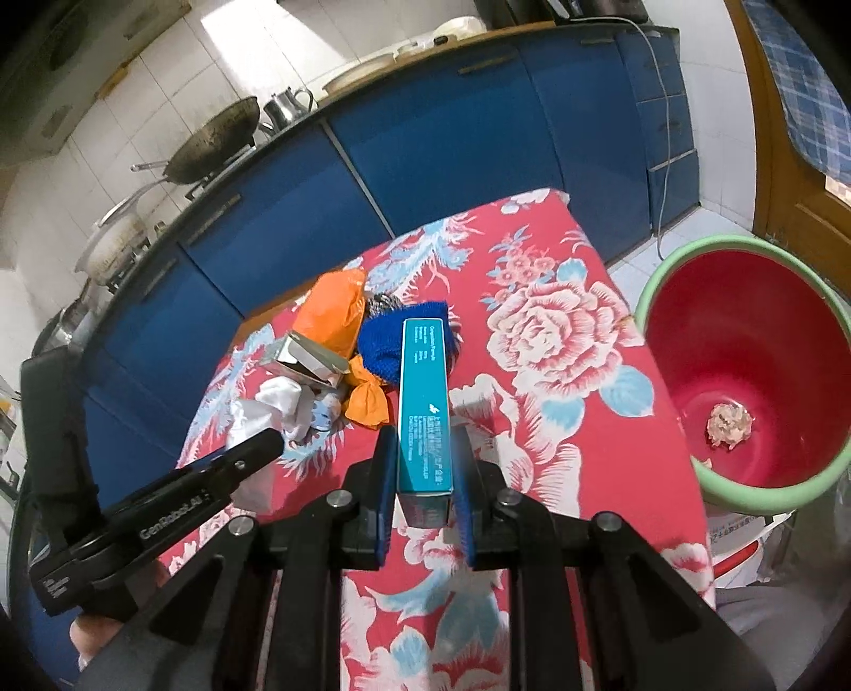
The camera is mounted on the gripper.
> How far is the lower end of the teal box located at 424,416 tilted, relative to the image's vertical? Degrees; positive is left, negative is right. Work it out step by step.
Ends: lower 426,529; upper 423,302
Result: -1
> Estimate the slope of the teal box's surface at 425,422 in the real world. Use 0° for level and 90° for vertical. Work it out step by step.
Normal (right, down, forward): (-0.06, -0.71, -0.70)
Up: (-0.43, -0.63, -0.65)
Result: 22°
